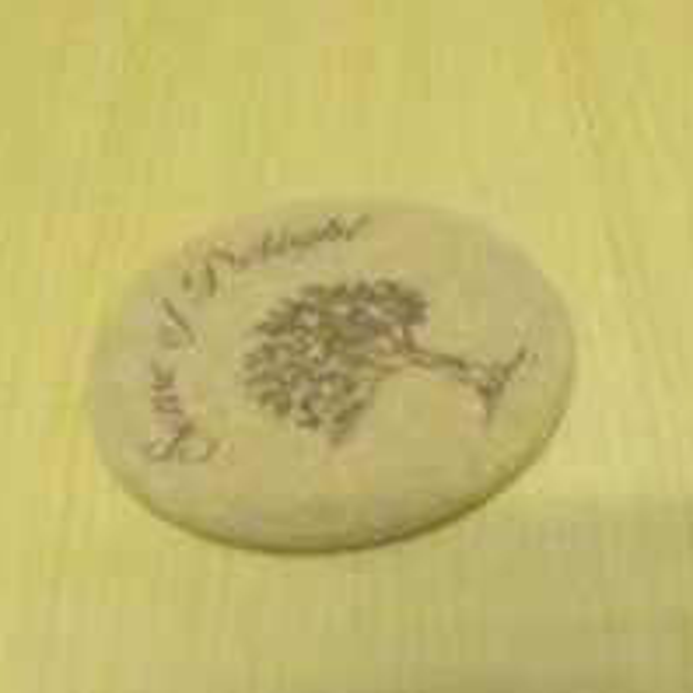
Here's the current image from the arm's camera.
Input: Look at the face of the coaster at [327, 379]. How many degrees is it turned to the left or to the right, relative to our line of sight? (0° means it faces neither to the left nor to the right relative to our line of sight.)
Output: left by 10 degrees
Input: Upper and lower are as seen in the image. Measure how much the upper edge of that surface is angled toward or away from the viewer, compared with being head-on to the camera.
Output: away by 40 degrees
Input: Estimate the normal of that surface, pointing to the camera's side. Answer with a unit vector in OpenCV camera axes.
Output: x=-0.11, y=-0.67, z=-0.74
